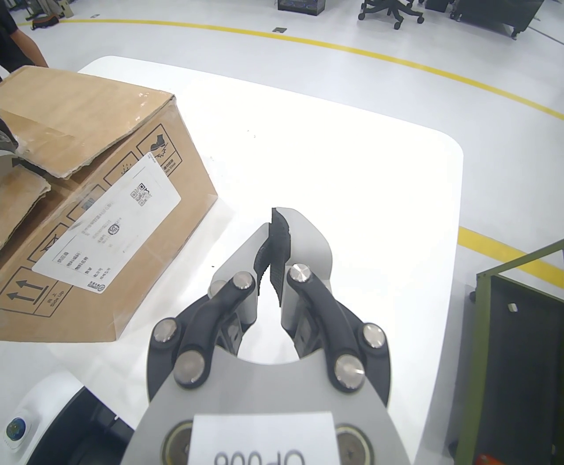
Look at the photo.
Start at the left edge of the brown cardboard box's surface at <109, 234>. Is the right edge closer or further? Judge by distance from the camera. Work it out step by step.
Normal (right, down, forward): [0.89, 0.41, -0.20]
Result: further

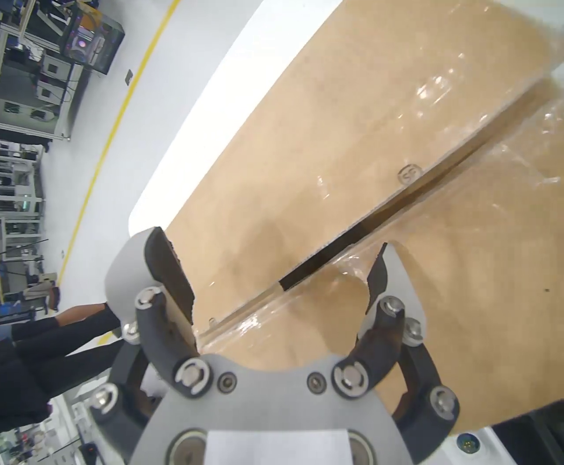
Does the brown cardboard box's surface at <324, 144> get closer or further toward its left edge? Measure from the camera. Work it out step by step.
Normal (right, down, forward): [-0.51, 0.04, -0.86]
Result: further

